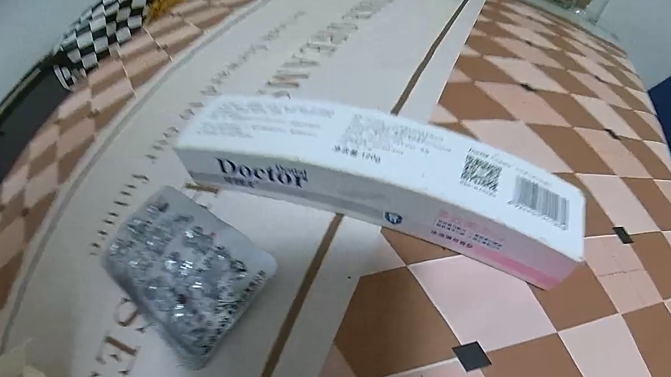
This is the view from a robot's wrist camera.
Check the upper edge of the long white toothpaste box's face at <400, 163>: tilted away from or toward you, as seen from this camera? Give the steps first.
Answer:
Normal (right, down, forward): (-0.07, -0.62, -0.78)
Result: Away
